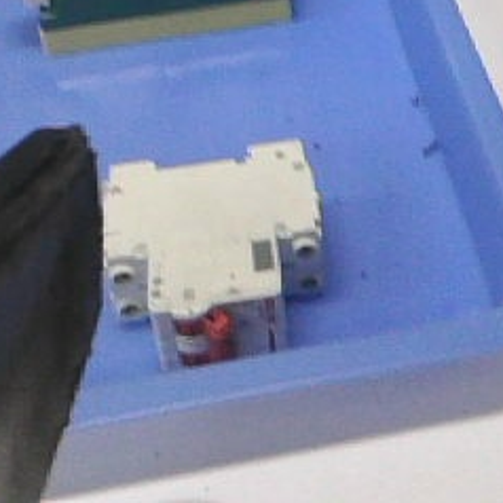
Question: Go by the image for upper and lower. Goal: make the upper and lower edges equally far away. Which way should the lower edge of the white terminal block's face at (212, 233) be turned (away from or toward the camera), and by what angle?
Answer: Turn it away from the camera by 38°.

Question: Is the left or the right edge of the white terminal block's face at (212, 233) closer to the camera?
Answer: The right edge.

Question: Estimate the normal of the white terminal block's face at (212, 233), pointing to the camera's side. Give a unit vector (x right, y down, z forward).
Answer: x=-0.09, y=-0.60, z=-0.80

